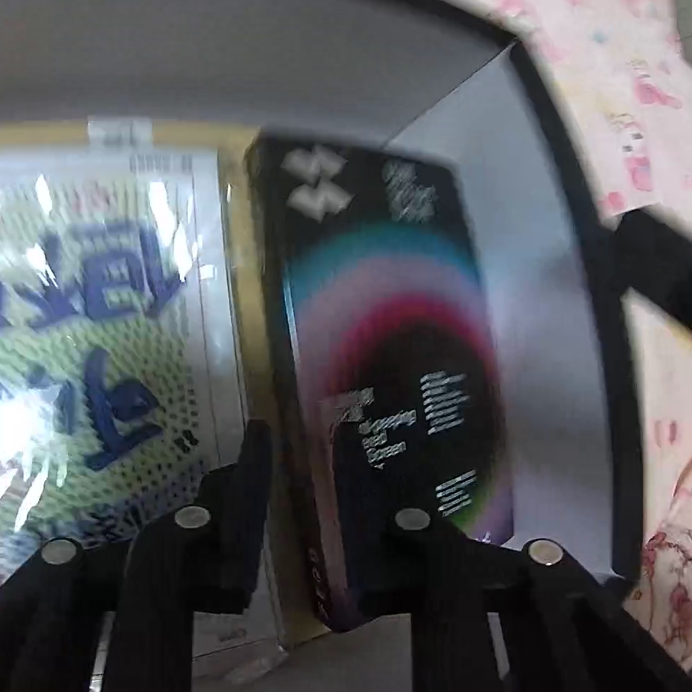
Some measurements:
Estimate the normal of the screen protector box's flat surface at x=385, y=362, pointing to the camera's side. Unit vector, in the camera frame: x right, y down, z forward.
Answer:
[0.60, -0.16, -0.78]
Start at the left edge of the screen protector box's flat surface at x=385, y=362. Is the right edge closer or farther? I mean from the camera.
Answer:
farther
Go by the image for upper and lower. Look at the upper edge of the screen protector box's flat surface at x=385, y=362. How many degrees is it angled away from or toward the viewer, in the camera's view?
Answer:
away from the viewer by 11 degrees
